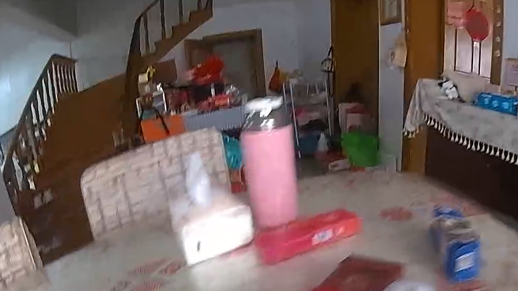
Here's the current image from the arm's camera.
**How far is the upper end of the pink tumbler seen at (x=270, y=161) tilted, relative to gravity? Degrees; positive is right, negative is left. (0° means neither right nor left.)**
1

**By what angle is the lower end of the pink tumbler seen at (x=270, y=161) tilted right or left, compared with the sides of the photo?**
right by 5°

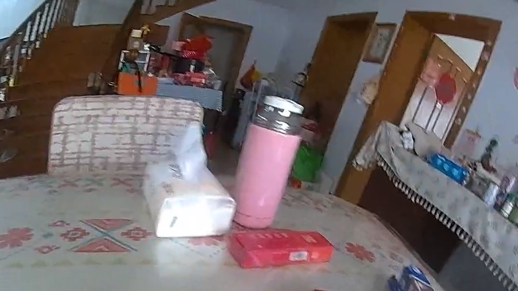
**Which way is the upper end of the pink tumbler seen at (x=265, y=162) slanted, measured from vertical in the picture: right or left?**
right

